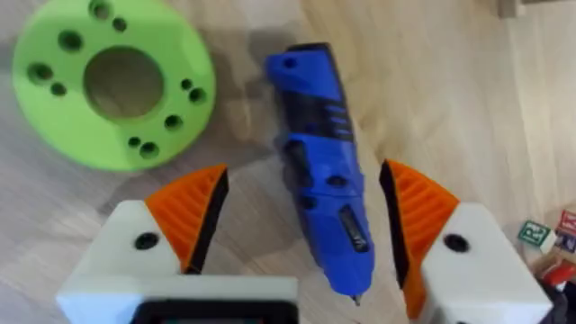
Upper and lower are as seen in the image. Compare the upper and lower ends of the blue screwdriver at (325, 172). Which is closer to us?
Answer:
the upper end
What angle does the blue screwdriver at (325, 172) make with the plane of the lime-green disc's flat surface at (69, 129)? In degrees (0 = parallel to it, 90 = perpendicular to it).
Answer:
3 degrees
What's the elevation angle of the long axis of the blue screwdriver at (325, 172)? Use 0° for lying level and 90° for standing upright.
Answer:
2 degrees
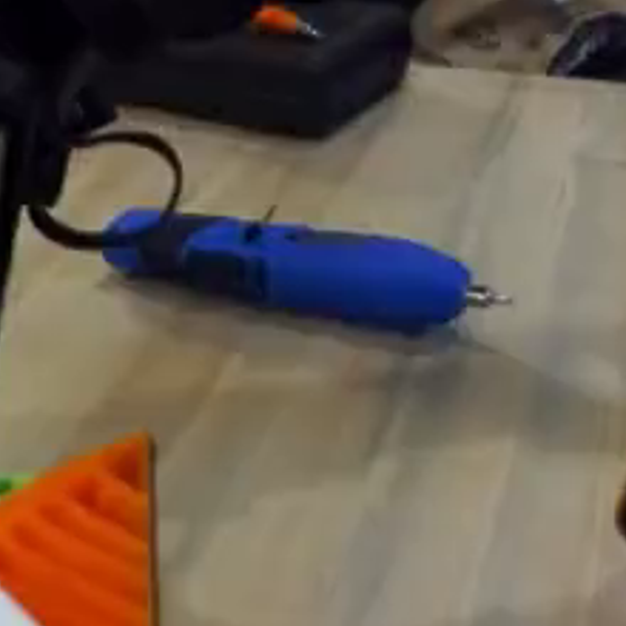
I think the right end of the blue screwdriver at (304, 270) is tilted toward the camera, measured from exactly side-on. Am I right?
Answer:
yes
